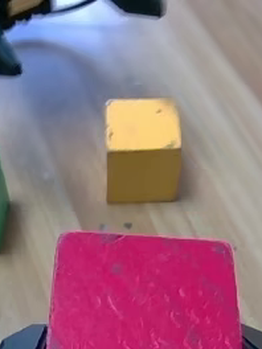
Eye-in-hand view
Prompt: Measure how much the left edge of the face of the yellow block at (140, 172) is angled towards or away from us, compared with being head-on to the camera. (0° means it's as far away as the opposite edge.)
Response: 6 deg towards.

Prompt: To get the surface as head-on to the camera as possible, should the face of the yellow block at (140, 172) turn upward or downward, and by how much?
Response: Turn it 42 deg up.

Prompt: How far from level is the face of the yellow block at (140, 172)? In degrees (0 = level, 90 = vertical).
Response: 88 deg.

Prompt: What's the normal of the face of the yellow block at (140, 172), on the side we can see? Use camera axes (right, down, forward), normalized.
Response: (0.06, 0.67, -0.74)

